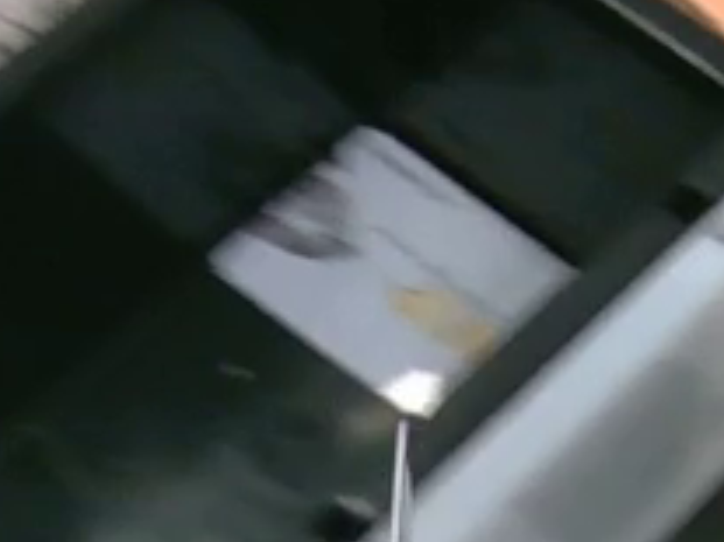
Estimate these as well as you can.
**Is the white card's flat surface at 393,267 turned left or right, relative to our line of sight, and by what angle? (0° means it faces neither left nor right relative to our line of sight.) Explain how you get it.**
Normal (right, down, forward): (-0.06, -0.59, -0.80)
Result: 3° left

